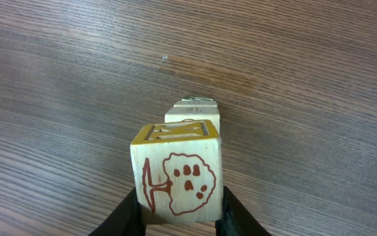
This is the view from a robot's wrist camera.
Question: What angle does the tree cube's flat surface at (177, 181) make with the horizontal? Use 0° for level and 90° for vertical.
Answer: 9°

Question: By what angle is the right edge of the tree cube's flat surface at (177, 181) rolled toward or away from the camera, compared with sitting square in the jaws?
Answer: away from the camera by 1°

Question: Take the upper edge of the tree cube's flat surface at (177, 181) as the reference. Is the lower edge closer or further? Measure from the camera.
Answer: further

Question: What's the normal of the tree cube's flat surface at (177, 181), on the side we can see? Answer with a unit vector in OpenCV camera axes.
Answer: [0.03, 0.11, -0.99]

